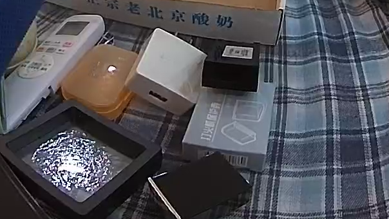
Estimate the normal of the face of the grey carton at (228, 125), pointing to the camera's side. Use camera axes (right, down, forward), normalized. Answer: (0.00, -0.64, -0.77)
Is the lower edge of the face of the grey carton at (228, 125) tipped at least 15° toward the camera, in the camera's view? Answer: Yep
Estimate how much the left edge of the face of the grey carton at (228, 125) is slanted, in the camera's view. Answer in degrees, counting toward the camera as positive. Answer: 3
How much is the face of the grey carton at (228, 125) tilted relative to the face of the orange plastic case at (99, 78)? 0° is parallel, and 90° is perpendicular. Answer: 2°
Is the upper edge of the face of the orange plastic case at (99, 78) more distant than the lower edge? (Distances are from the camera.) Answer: Yep
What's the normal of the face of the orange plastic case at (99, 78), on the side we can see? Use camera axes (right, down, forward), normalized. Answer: (0.00, -0.61, -0.79)
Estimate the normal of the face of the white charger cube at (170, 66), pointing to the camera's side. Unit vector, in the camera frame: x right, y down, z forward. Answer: (0.46, -0.48, -0.75)
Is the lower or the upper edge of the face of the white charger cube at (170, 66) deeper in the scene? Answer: Upper
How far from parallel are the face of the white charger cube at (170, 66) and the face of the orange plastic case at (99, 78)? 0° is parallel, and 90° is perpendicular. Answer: 28°
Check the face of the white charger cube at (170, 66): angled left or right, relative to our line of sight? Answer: Right
